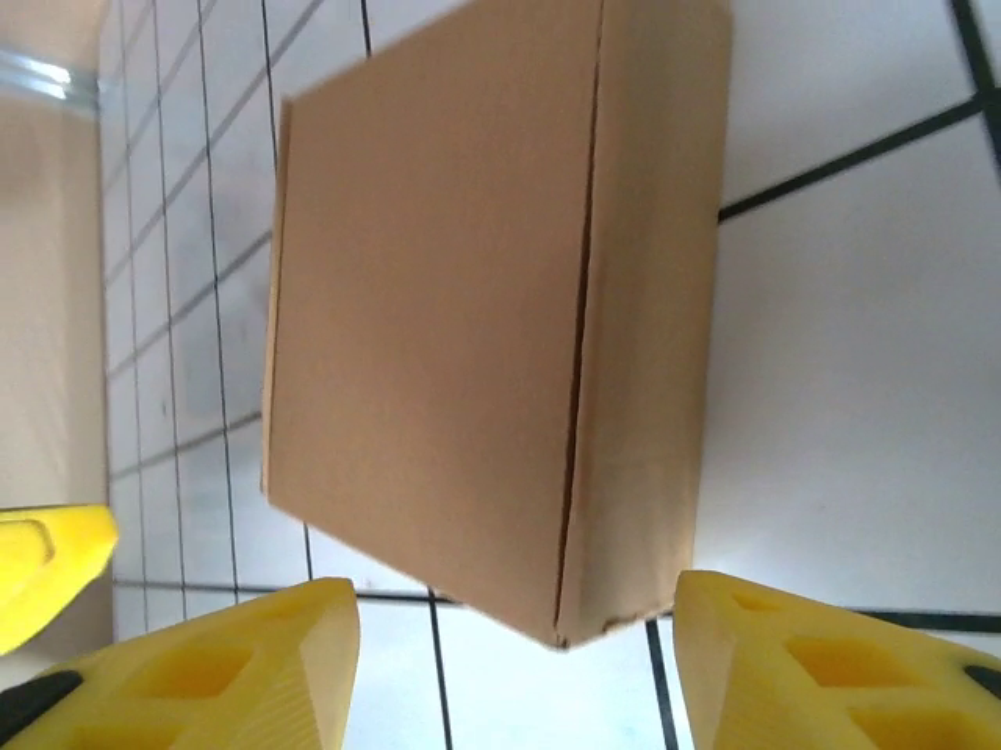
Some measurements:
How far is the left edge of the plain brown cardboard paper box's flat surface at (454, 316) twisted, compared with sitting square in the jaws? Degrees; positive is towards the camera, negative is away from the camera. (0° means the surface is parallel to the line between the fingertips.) -44
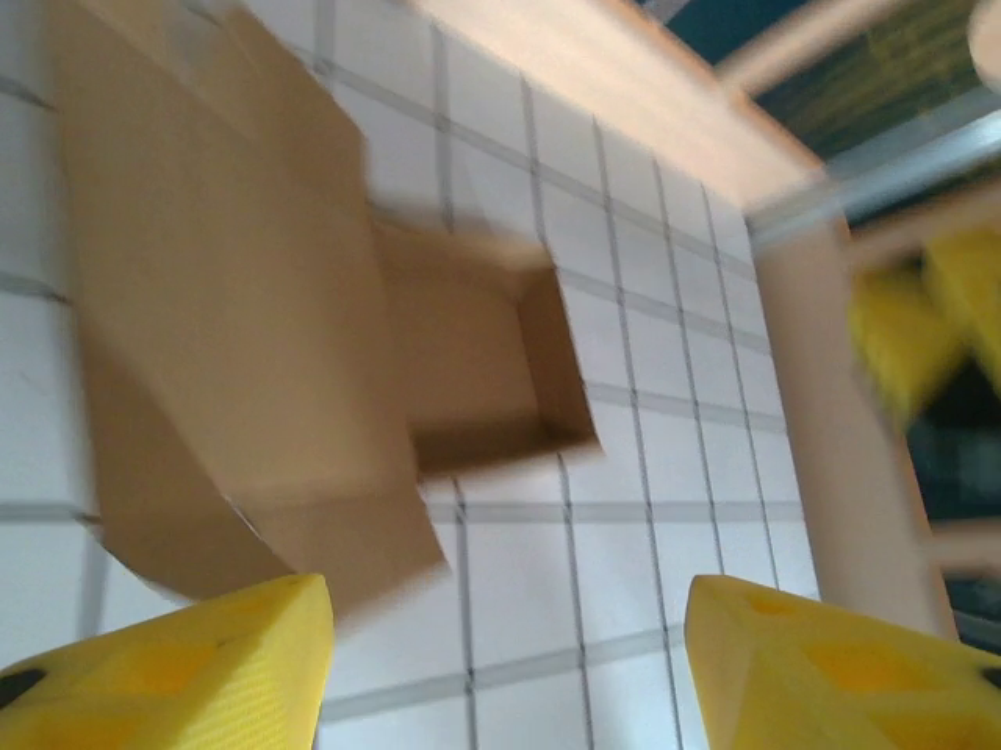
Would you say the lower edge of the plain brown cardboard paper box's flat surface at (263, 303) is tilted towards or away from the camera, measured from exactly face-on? towards the camera
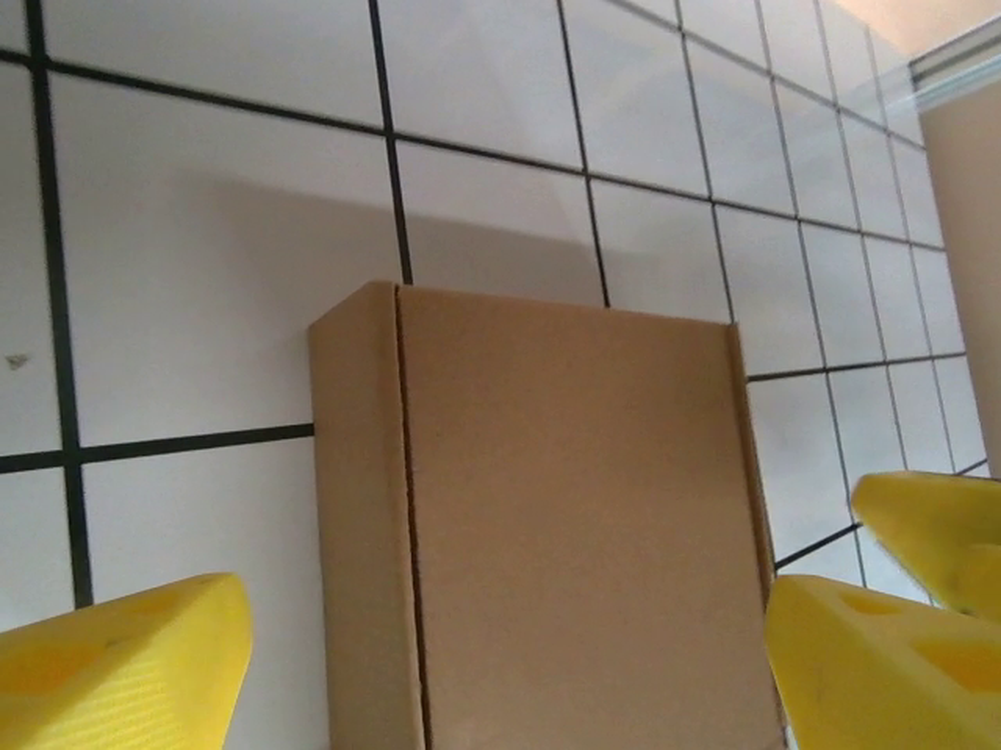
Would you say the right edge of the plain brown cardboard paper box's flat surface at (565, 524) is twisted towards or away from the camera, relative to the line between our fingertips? away from the camera
